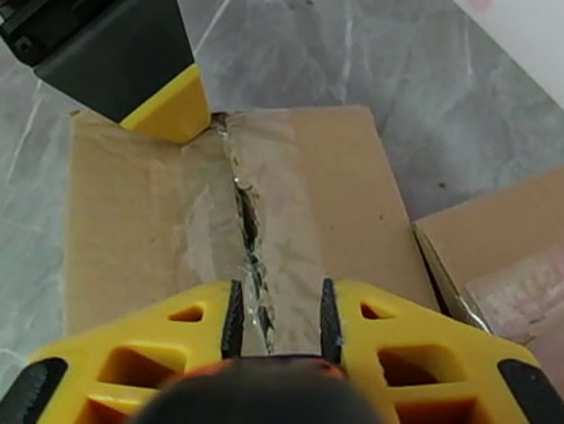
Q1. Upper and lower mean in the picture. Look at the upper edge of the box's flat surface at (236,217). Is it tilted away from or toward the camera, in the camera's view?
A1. away

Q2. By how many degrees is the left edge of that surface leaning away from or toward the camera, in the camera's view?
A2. toward by 6°

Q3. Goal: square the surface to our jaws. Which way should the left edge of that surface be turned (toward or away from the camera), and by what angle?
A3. turn it away from the camera by 9°

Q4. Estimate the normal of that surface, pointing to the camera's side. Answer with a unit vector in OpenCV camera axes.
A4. [0.16, -0.50, -0.85]

